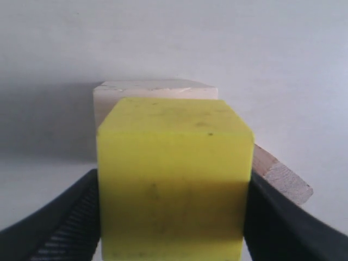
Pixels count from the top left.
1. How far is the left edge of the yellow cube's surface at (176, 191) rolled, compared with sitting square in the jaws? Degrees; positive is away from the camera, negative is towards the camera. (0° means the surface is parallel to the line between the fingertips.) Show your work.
Normal (right, down, forward): [0.07, 0.28, -0.96]
Line between the fingertips: [1.00, 0.00, 0.00]
Result: -4
